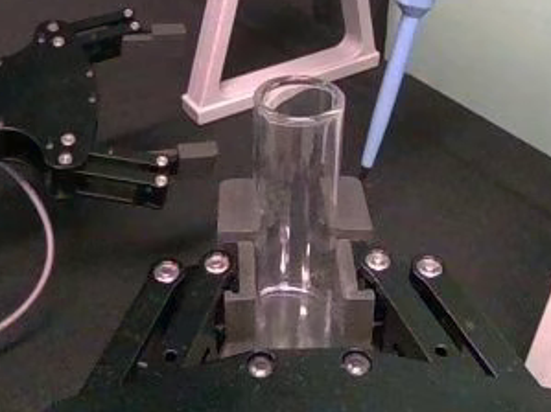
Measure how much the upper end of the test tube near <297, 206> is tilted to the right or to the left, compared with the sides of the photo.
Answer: 3 degrees right
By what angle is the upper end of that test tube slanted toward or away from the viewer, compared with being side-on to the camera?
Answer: 28 degrees toward
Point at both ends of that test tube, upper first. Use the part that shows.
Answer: <304, 76> and <290, 350>
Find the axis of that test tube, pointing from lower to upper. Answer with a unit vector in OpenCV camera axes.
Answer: x=0.05, y=-0.89, z=-0.46
